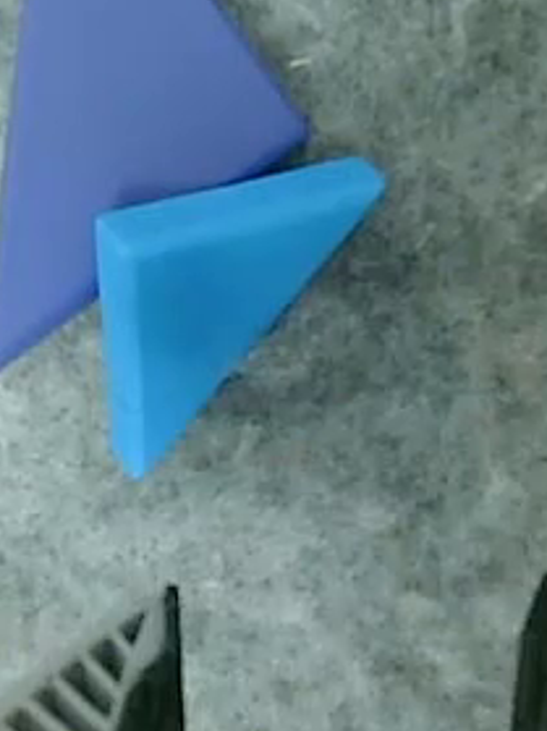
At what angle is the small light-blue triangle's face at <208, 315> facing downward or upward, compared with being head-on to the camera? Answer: 31° downward
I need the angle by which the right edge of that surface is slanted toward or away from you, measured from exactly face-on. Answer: 28° away from me
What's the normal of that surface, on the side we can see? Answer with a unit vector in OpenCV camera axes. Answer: [0.46, 0.51, -0.73]
